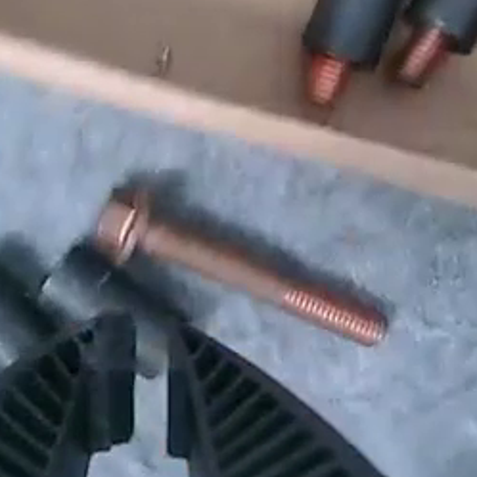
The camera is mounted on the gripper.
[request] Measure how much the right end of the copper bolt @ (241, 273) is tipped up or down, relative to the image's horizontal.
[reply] Down by 23 deg.
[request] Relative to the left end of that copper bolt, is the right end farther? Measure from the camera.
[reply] Yes.
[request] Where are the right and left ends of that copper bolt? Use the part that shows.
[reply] (384, 334) and (101, 213)
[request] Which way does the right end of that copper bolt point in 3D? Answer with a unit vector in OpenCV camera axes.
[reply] [0.89, 0.39, 0.25]
